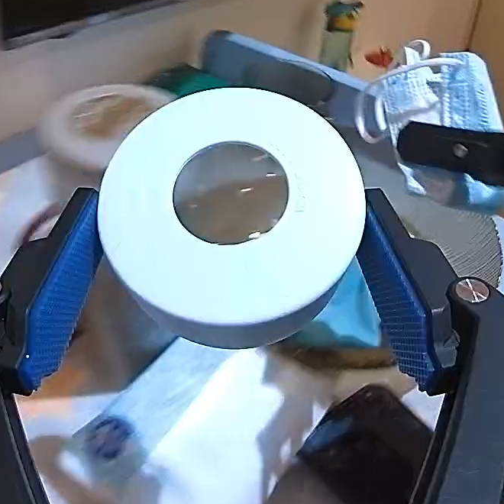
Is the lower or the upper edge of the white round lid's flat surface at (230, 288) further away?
the upper edge

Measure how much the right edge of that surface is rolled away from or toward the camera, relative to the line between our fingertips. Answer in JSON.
{"direction": "toward", "degrees": 3}

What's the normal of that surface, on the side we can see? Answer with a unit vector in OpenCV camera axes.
(0.01, -0.33, -0.94)

